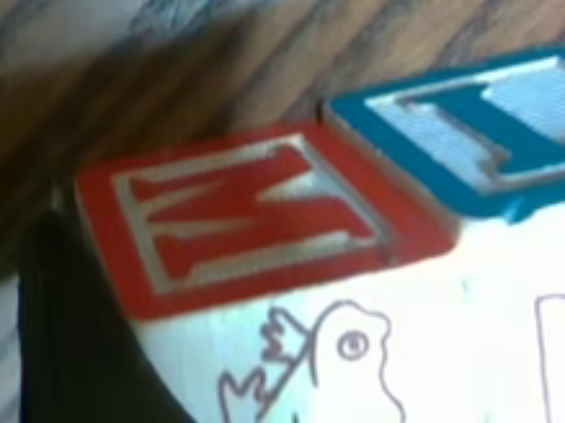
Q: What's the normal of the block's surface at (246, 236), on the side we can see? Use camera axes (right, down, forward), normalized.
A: x=-0.09, y=-0.84, z=-0.53
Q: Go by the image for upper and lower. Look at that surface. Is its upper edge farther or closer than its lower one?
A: farther
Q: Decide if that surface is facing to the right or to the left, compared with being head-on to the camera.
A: left
